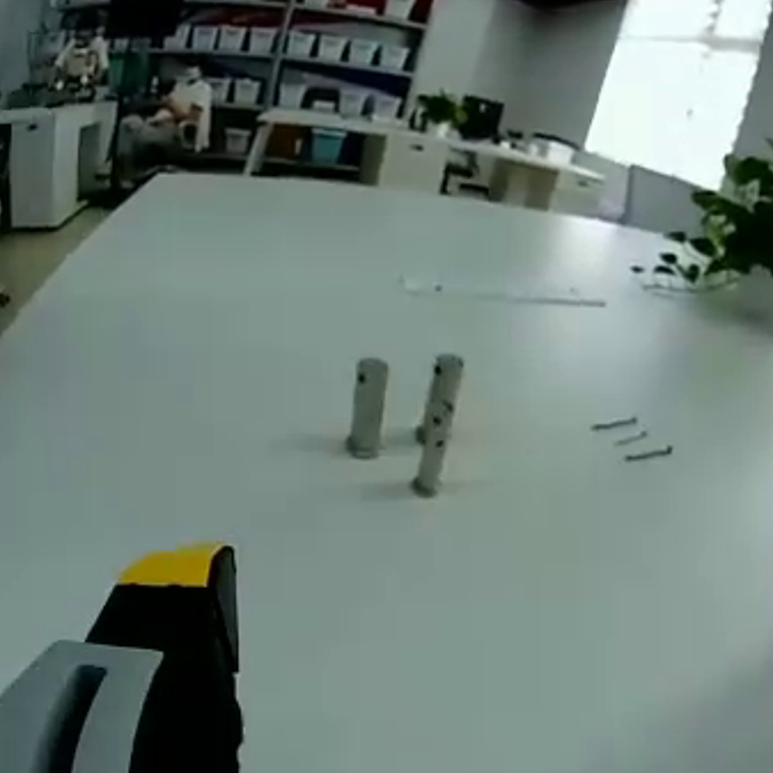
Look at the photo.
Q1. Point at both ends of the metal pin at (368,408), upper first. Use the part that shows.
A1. (373,358) and (364,458)

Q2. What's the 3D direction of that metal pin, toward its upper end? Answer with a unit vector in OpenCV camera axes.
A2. [0.11, -0.84, -0.52]

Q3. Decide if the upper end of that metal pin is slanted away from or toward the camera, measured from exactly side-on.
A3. Toward the camera

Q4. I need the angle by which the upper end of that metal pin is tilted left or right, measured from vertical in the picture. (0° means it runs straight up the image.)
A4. 5° right

